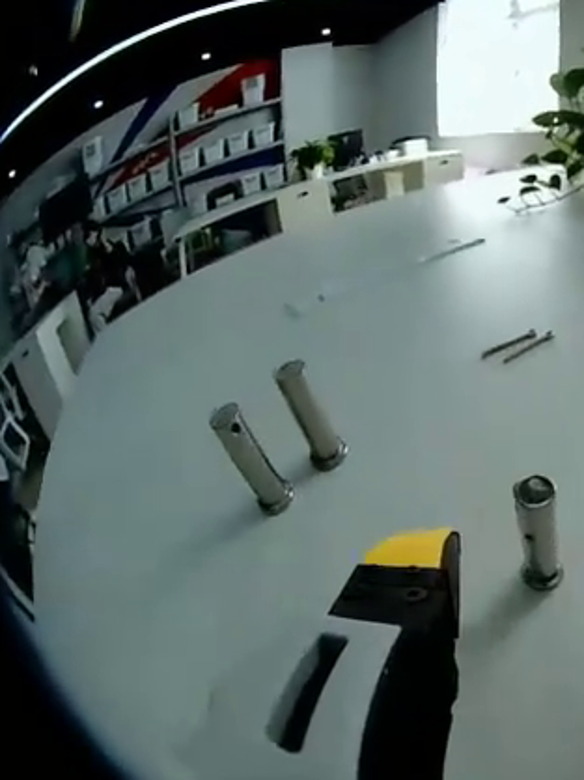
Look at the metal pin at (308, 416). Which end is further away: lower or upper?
The lower end
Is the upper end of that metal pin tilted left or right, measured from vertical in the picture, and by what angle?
27 degrees left
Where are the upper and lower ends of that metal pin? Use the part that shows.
(284, 364) and (336, 466)
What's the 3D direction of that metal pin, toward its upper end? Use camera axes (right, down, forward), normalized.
x=-0.41, y=-0.78, z=-0.47
